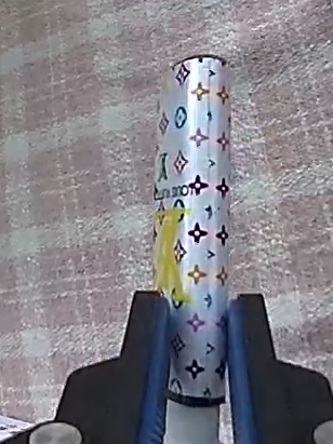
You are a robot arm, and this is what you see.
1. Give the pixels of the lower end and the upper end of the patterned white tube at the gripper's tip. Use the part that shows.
column 195, row 408 and column 196, row 55
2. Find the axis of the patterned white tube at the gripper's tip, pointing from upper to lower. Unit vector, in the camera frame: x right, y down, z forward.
[-0.01, 0.99, -0.15]
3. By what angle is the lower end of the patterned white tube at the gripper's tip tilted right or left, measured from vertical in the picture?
0°
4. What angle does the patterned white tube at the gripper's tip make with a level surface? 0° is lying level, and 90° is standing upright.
0°
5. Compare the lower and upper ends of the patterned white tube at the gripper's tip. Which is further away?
the upper end
